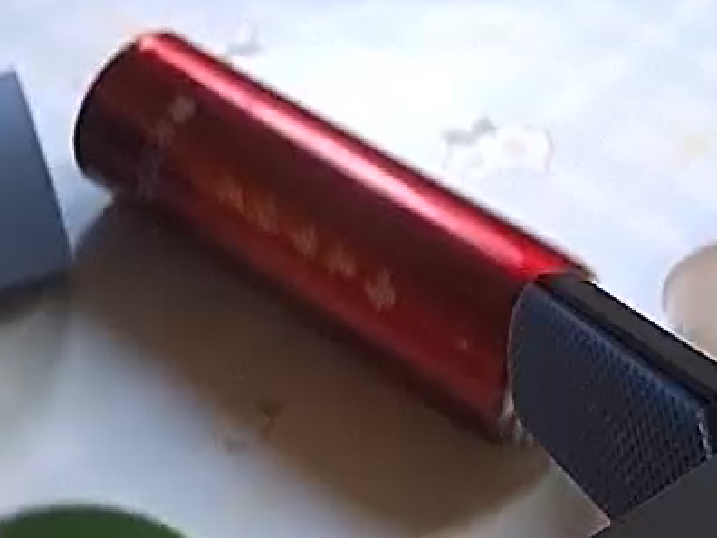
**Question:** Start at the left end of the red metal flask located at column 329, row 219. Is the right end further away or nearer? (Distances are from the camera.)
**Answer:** nearer

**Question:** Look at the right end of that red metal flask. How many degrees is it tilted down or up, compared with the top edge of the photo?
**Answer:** 33° down

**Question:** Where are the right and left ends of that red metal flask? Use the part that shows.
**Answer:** column 556, row 366 and column 102, row 69

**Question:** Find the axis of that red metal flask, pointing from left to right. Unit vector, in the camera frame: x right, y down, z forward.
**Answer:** [0.76, 0.51, -0.41]

